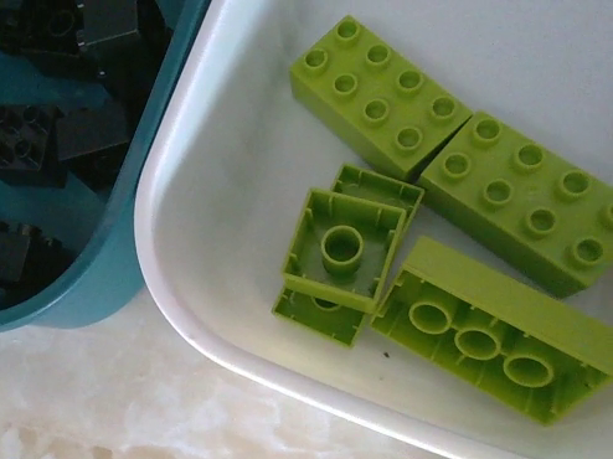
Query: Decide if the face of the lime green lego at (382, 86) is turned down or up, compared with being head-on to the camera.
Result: Up
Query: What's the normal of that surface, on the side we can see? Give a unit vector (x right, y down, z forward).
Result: [-0.13, -0.28, -0.95]
